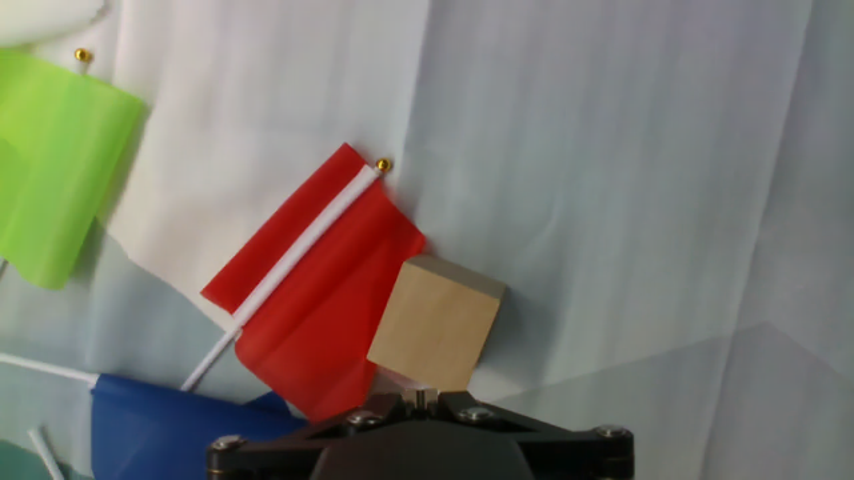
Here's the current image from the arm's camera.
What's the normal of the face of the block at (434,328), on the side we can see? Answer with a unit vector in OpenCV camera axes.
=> (-0.14, 0.06, -0.99)
